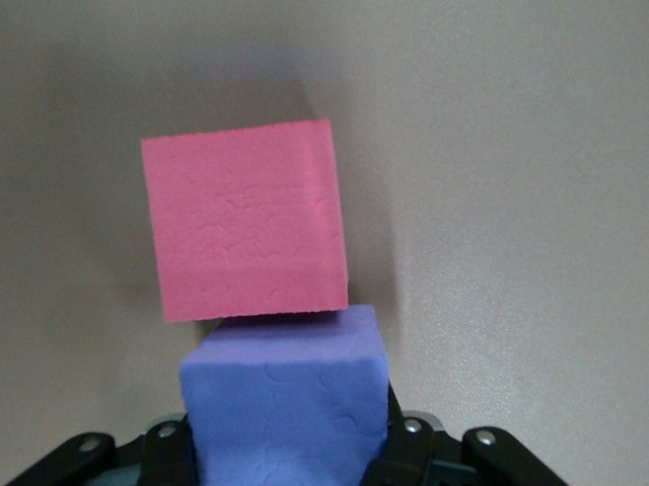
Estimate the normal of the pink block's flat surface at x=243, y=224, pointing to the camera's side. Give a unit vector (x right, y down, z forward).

x=-0.04, y=0.07, z=-1.00

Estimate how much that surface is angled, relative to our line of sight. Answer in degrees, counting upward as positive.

-2

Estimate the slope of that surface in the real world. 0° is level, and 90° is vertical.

2 deg

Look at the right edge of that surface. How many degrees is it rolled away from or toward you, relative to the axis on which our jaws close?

toward by 3 deg

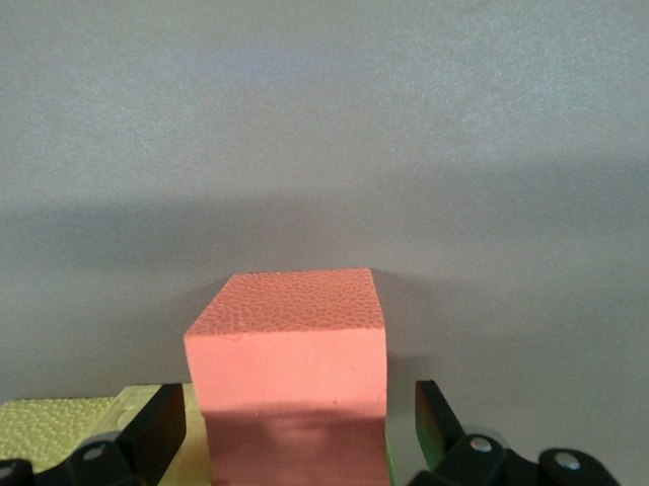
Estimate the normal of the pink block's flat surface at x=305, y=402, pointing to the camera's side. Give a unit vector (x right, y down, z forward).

x=-0.04, y=0.24, z=-0.97

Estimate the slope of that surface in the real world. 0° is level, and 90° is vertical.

1 deg

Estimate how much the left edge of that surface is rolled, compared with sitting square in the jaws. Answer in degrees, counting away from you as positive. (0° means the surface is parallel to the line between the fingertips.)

2

